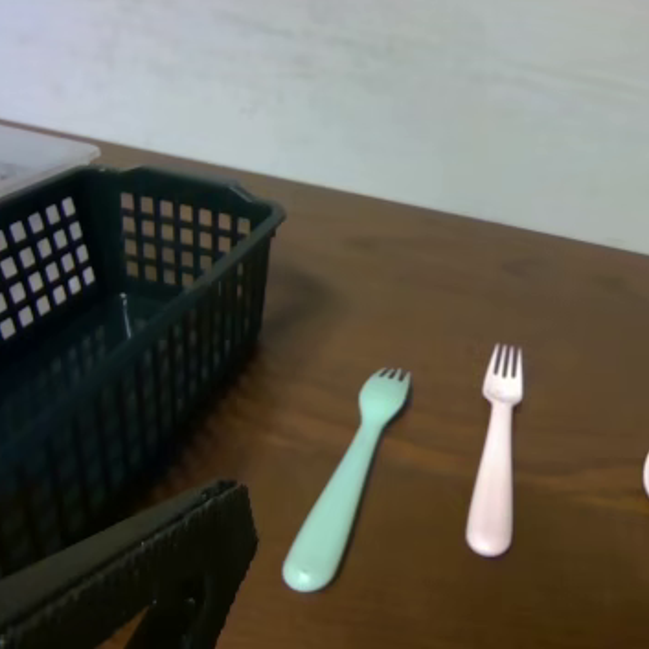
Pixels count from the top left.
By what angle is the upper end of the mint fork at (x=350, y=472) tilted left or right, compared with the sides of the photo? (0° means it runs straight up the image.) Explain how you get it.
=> Ends: upper (x=396, y=367); lower (x=299, y=591)
Result: Right by 23 deg.
